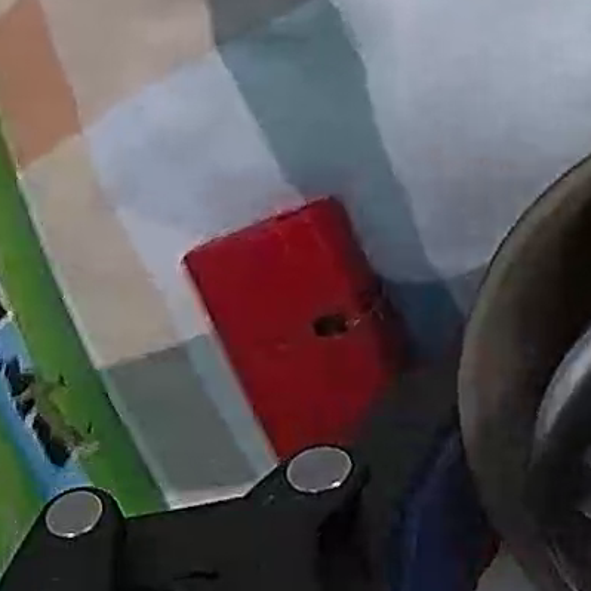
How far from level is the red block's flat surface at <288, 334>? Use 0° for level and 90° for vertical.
4°
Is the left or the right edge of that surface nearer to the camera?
right
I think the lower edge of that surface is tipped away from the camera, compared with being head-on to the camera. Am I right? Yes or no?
yes
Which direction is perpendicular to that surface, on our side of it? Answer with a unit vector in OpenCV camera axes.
(-0.57, 0.32, -0.76)
